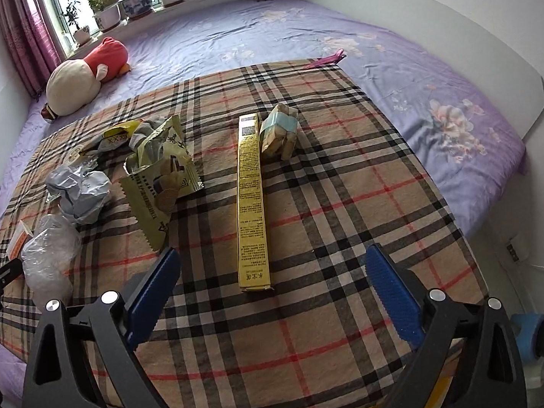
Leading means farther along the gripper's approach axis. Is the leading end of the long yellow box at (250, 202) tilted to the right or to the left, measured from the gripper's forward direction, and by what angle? 6° left.
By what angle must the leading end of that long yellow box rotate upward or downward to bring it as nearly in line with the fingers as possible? Turn it 37° down.
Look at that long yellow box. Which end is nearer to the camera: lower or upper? Lower.
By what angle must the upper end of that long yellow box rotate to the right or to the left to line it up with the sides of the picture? Turn it 2° right.
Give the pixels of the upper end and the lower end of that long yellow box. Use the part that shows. (249, 113) and (254, 290)
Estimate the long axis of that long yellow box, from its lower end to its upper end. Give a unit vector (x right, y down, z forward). [-0.08, -0.83, 0.55]
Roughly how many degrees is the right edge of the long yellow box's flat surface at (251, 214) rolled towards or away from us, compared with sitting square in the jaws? 5° towards.
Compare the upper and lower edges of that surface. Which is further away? Upper.
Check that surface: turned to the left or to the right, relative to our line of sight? Left.
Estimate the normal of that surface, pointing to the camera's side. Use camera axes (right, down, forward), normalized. [-0.09, -0.54, -0.84]
